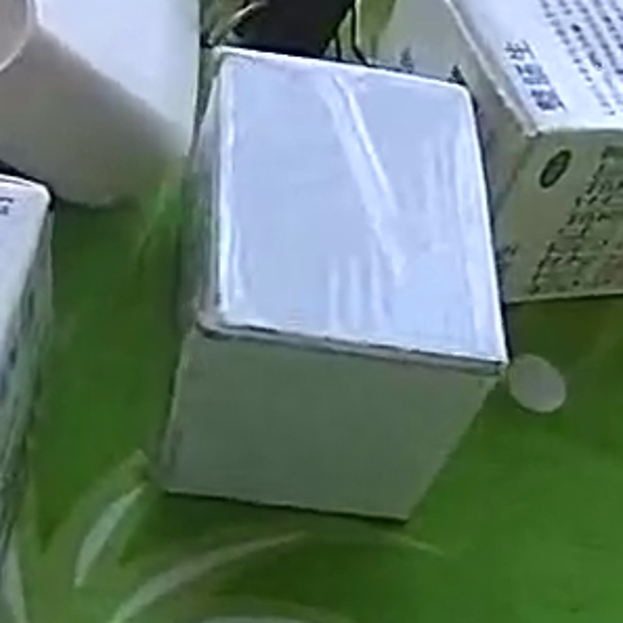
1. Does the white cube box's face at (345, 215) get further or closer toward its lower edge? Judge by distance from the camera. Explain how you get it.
Normal (right, down, forward): (0.21, -0.55, -0.81)
Result: closer
